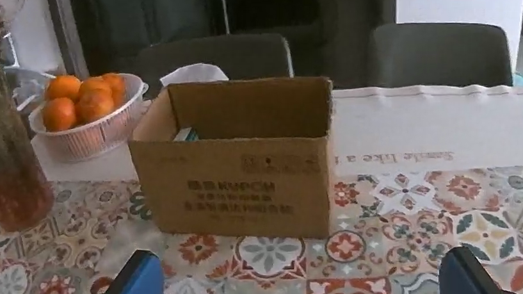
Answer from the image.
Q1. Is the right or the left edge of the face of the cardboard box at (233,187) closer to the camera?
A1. The right edge.

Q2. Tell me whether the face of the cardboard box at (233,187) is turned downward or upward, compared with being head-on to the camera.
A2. Downward.

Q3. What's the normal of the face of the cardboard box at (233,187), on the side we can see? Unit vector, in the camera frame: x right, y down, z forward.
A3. (-0.16, 0.58, -0.80)

